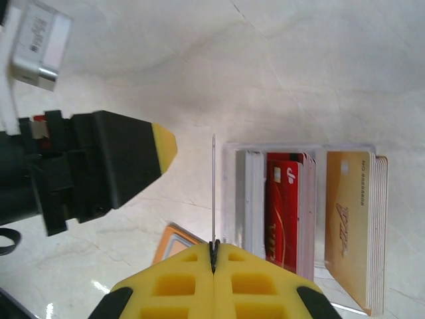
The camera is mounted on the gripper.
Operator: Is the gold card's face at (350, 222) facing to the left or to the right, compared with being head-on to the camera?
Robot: Left.
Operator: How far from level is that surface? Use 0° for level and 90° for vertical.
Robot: 70°.
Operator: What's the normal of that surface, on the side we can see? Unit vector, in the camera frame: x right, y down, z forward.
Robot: (-1.00, -0.01, 0.04)
